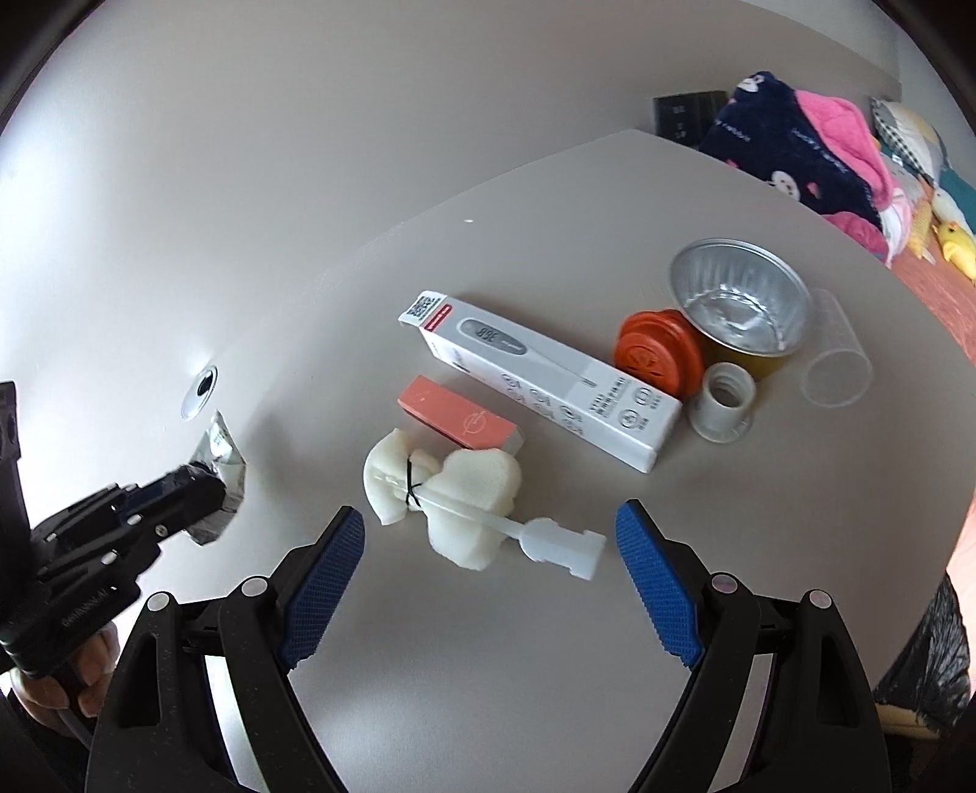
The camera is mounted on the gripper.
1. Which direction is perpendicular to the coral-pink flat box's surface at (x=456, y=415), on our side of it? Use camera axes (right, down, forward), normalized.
(-0.29, -0.49, -0.82)
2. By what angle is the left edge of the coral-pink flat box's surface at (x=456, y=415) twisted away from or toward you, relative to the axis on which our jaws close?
17 degrees away from me.
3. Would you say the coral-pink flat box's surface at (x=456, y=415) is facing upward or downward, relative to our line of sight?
Upward.
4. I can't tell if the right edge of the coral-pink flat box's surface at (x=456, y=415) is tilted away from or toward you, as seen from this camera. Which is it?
Toward me.
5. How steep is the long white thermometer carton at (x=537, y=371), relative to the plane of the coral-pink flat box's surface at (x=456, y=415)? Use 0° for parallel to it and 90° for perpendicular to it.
0 degrees.
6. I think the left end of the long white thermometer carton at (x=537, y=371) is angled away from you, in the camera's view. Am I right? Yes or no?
Yes.
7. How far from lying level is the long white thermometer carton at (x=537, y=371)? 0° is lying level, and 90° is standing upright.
0 degrees.
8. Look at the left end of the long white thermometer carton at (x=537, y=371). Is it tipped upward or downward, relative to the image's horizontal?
Upward.
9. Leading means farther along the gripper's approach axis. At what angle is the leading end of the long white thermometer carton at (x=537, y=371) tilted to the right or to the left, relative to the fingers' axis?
51 degrees to the left.
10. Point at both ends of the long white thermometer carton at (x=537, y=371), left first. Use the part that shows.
(x=403, y=307) and (x=666, y=441)
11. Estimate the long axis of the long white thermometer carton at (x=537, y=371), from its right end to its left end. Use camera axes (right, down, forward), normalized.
(-0.73, -0.44, 0.52)
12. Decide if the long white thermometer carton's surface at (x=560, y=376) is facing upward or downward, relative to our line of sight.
Upward.
